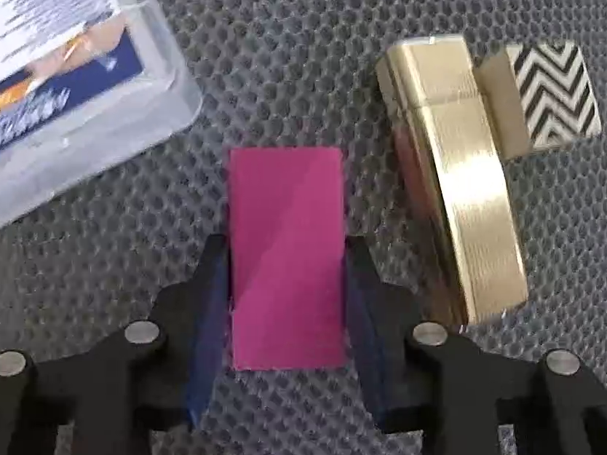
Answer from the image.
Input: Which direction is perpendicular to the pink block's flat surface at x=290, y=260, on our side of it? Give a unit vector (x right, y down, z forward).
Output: x=0.07, y=0.06, z=-1.00
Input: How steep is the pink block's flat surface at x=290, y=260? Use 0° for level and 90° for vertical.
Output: 2 degrees
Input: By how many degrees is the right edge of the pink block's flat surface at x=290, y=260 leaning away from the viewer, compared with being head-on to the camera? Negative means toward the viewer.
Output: 2
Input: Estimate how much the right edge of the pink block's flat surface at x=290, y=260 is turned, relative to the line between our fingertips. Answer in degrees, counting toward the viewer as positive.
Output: -1
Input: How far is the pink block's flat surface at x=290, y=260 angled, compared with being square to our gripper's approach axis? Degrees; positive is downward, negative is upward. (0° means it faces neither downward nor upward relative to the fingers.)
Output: -25
